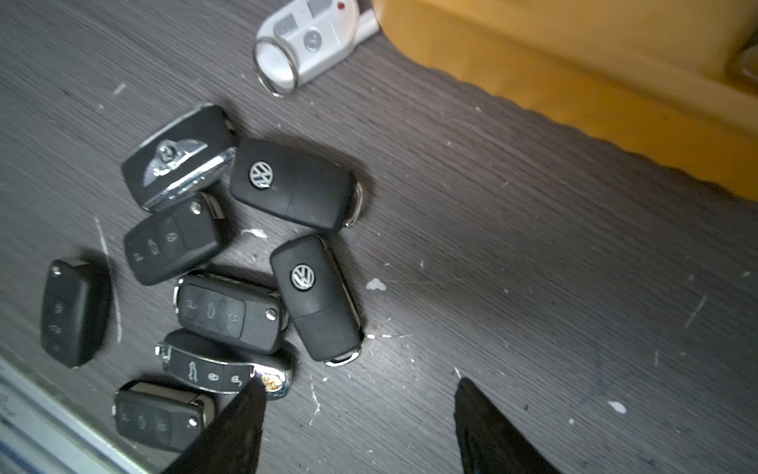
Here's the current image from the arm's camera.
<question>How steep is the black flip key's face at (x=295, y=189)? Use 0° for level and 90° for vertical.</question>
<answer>5 deg</answer>
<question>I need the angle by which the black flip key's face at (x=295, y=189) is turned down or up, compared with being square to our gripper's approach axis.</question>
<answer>19 deg up</answer>
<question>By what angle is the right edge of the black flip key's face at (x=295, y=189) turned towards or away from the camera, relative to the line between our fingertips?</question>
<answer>4 deg towards</answer>
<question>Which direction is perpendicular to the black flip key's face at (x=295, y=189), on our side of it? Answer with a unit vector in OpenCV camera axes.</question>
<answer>[-0.04, 0.12, -0.99]</answer>
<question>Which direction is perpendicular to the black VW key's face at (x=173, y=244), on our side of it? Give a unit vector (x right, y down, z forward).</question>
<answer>[-0.15, 0.13, -0.98]</answer>
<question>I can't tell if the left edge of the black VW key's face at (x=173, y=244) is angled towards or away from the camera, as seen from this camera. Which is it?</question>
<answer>Away</answer>
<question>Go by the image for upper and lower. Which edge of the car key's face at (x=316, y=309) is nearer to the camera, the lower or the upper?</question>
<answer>Upper</answer>
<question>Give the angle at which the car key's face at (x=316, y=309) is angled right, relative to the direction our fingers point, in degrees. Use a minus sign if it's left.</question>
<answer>-6</answer>
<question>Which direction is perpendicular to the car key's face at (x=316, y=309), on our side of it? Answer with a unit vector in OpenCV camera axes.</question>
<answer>[-0.07, 0.18, -0.98]</answer>
